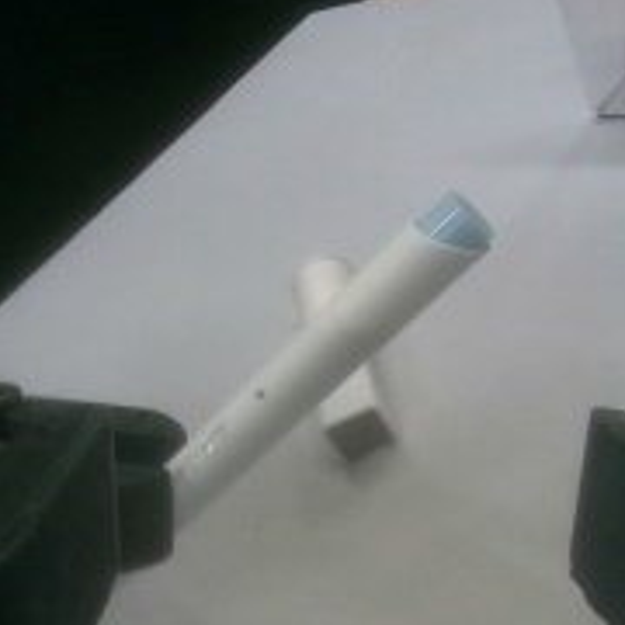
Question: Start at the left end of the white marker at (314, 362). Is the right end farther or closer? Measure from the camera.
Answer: Closer

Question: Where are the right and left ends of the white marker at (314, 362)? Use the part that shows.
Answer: (472, 208) and (162, 509)

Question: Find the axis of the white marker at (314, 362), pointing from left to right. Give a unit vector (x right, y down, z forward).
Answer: [0.68, -0.68, -0.27]

